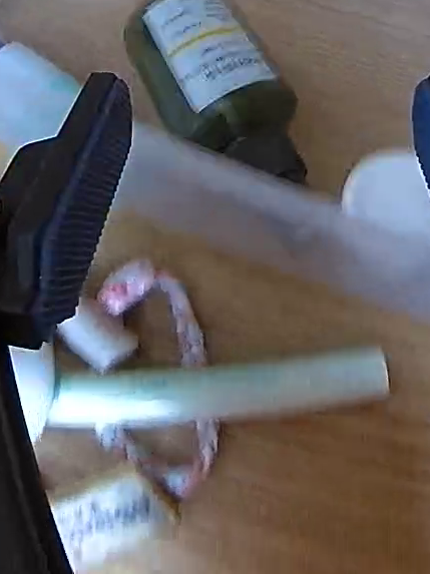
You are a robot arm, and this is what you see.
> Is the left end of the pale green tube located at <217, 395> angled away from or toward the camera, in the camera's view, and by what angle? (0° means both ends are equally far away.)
toward by 1°
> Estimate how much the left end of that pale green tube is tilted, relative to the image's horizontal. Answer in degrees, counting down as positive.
5
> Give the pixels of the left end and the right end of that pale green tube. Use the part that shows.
<46, 398> and <387, 370>
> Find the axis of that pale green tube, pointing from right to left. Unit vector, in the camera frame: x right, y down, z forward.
[-0.99, 0.10, -0.03]
